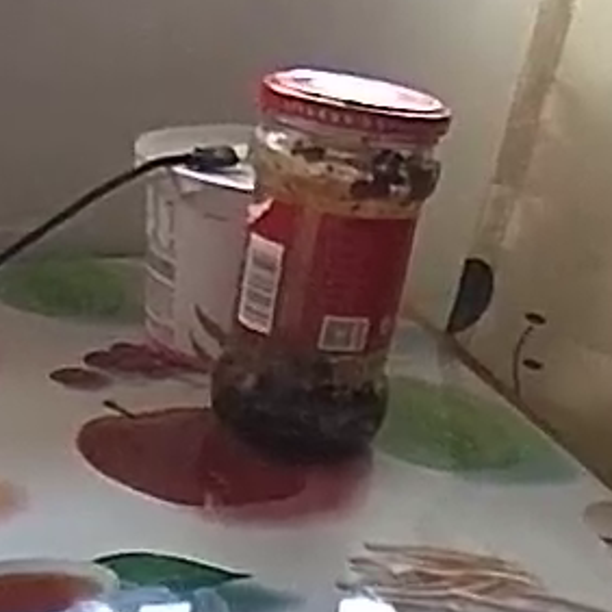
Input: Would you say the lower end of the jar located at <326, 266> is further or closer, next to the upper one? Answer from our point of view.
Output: Further
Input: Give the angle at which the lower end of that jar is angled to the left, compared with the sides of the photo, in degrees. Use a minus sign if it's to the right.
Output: 9
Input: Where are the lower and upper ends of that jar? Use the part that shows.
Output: <296, 458> and <358, 76>
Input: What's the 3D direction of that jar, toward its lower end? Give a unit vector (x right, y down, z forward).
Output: x=-0.14, y=0.94, z=0.31
